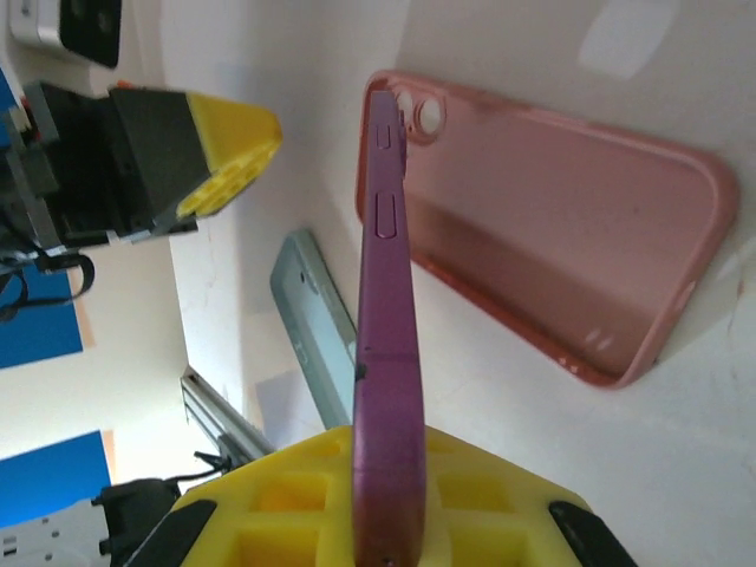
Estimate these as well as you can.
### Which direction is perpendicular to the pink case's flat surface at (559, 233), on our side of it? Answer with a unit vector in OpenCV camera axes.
(-0.81, 0.16, -0.57)

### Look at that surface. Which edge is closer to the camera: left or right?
The right edge.

